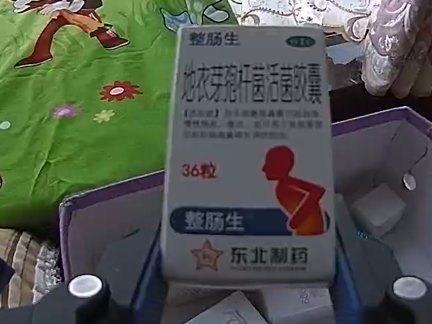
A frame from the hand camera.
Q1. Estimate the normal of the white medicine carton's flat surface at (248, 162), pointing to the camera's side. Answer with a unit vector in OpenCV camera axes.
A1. (-0.10, -0.24, -0.97)

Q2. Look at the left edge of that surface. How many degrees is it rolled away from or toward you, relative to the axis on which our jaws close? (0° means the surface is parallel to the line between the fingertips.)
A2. away from me by 2 deg

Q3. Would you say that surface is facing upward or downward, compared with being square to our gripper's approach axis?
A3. upward

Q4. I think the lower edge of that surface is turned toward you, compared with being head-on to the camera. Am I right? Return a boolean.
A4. true

